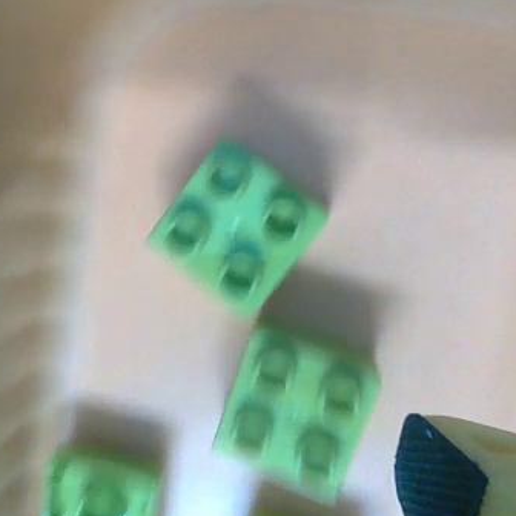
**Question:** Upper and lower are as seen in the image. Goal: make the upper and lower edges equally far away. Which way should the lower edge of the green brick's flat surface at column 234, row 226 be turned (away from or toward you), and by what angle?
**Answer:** Turn it 4 degrees toward me.

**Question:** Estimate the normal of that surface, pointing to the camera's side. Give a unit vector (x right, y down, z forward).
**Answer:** (-0.10, 0.12, -0.99)

